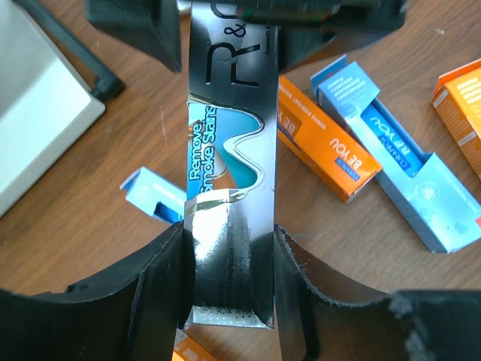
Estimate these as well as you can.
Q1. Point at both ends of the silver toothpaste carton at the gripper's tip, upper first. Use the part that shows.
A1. [234, 3] and [229, 329]

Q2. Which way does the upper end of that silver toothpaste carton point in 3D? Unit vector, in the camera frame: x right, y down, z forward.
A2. (0.01, -0.99, 0.13)

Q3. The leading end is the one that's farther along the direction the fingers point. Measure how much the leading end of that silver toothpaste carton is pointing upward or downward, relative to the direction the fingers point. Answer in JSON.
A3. {"direction": "up", "degrees": 35}

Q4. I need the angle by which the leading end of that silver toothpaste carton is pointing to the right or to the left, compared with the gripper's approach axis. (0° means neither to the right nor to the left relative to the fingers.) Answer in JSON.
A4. {"direction": "none", "degrees": 0}

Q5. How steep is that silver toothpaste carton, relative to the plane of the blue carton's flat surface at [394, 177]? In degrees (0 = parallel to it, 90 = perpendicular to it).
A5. 4°

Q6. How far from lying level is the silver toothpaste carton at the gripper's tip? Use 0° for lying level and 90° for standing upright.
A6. 4°

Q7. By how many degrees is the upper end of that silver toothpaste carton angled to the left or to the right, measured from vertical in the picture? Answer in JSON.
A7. {"direction": "right", "degrees": 1}

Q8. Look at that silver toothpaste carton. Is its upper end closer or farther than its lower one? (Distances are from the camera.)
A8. farther

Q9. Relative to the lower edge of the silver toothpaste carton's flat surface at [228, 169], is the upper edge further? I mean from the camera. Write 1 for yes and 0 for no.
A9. 1

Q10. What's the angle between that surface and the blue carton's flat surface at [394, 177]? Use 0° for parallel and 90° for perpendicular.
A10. 14°

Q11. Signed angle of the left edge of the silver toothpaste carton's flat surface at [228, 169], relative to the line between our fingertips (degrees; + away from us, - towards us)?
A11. 1

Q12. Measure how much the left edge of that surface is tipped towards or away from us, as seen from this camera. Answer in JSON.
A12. {"direction": "away", "degrees": 3}

